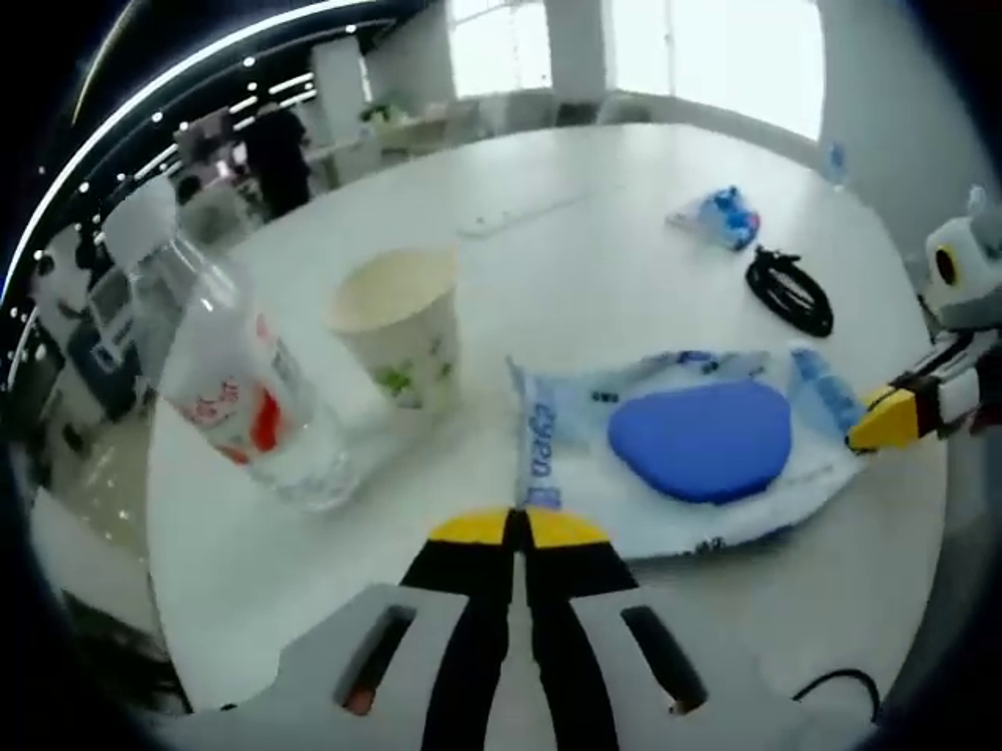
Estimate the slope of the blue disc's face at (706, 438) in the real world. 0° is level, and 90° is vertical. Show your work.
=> Normal (right, down, forward): [-0.17, -0.70, -0.70]
Up: [-0.12, -0.65, -0.75]
Result: 5 deg
